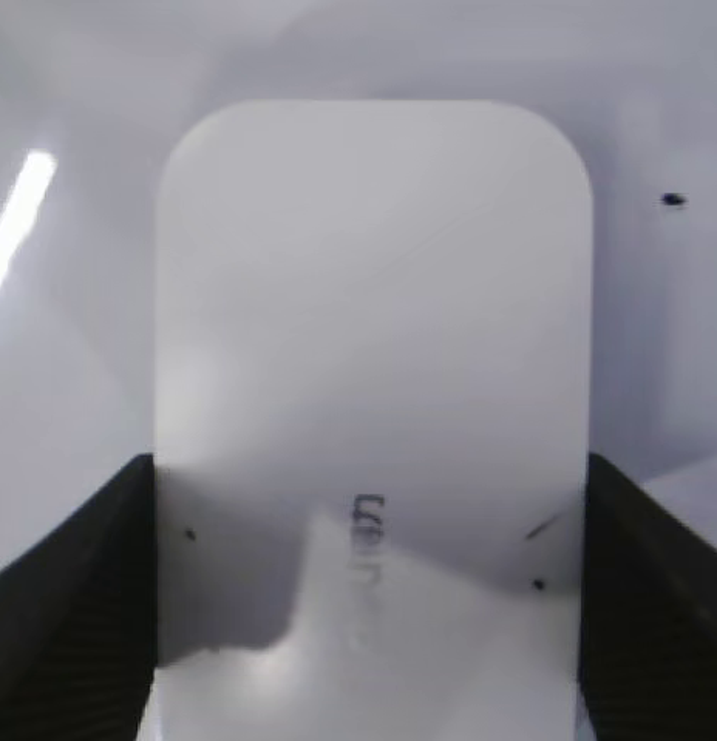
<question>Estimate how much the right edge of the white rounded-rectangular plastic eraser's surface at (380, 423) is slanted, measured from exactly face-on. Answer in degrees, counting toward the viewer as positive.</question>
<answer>1</answer>
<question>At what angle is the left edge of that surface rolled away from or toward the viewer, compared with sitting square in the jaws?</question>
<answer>Away from the viewer by 3°.</answer>
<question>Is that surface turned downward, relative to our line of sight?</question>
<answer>Yes.</answer>
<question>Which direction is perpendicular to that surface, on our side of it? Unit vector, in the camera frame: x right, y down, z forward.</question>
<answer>(-0.04, 0.10, -0.99)</answer>
